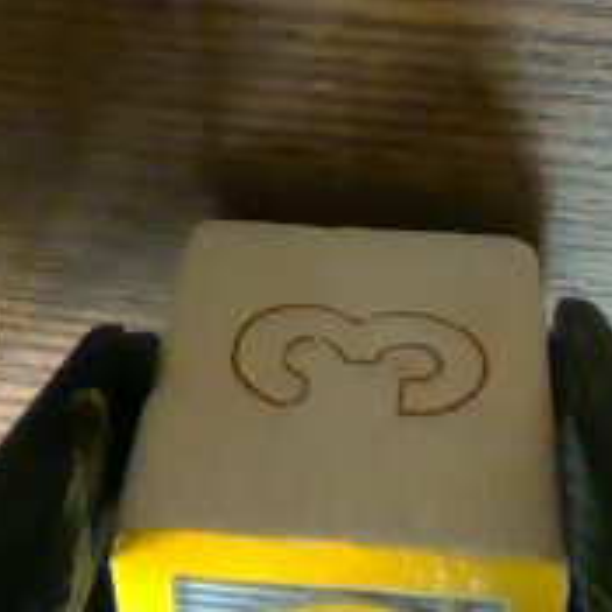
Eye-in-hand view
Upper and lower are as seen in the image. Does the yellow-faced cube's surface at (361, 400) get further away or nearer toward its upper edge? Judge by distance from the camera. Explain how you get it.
Normal (right, down, forward): x=-0.01, y=-0.66, z=-0.75
Result: Further away
